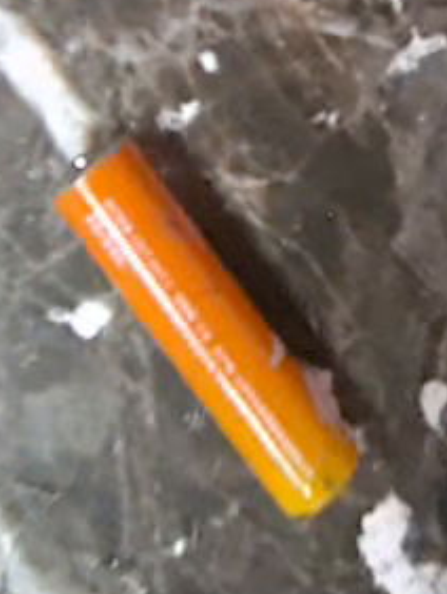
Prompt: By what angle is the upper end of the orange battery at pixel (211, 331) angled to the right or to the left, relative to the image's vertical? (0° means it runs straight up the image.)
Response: 38° left.

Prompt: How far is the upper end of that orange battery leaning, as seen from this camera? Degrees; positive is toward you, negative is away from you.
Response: 11

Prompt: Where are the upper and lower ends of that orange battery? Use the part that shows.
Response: (86, 172) and (338, 494)

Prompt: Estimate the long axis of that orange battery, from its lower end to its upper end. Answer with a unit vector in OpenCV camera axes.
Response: x=-0.63, y=-0.75, z=-0.18

